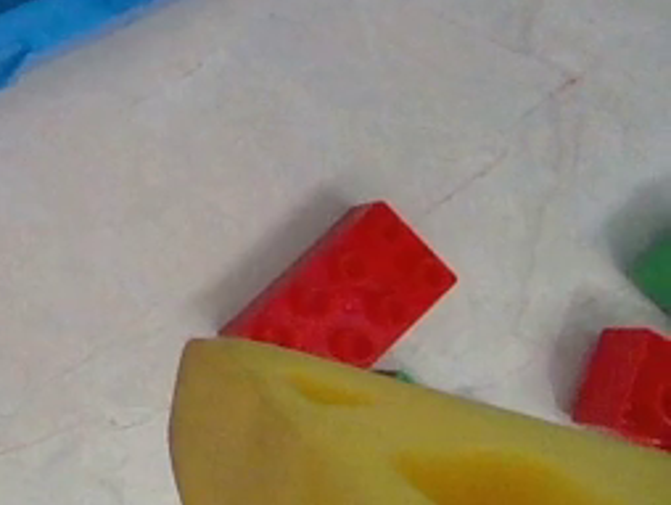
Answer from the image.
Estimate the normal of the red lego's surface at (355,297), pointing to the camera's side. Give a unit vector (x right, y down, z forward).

x=0.39, y=-0.12, z=-0.91

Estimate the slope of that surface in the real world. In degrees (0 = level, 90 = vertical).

2 deg

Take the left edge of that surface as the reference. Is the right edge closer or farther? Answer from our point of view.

Farther

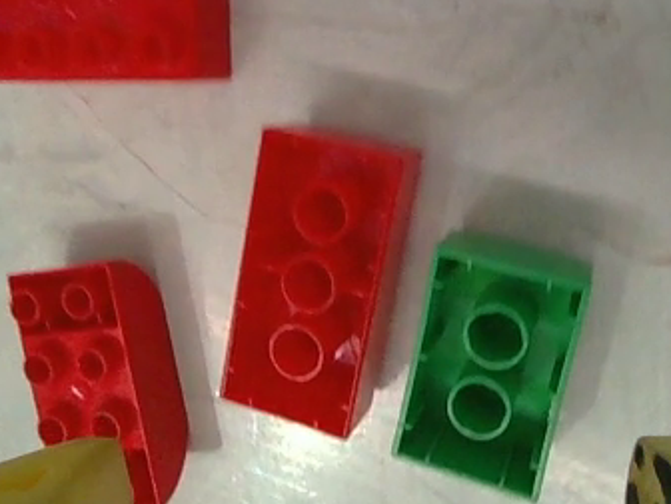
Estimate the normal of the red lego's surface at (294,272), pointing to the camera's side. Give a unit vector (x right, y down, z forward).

x=-0.31, y=0.20, z=-0.93

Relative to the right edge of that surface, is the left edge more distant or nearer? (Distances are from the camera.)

More distant

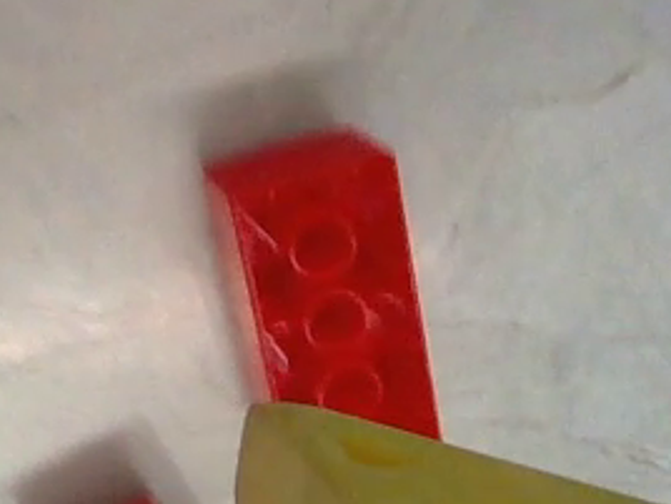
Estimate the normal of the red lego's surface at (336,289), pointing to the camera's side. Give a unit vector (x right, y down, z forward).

x=0.41, y=0.38, z=-0.83

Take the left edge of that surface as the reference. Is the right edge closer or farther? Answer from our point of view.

Farther

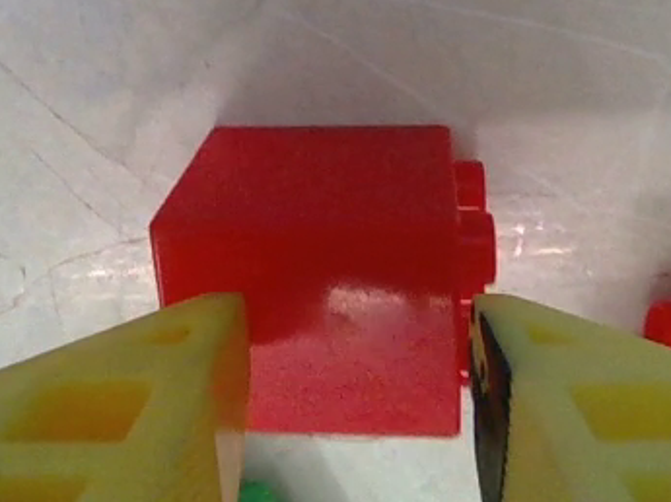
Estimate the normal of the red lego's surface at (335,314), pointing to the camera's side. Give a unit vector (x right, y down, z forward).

x=-0.09, y=0.48, z=-0.87

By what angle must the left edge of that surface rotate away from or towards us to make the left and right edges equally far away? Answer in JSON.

{"turn": "towards", "degrees": 6}

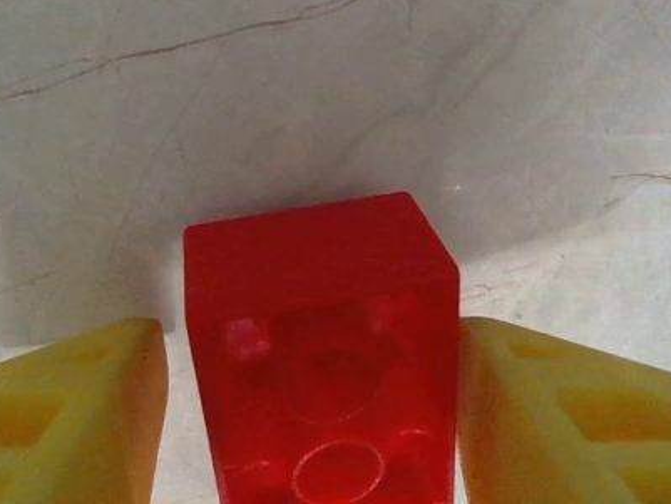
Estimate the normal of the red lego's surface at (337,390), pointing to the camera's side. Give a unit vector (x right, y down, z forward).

x=0.22, y=0.57, z=-0.79

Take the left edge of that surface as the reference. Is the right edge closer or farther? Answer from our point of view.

Farther

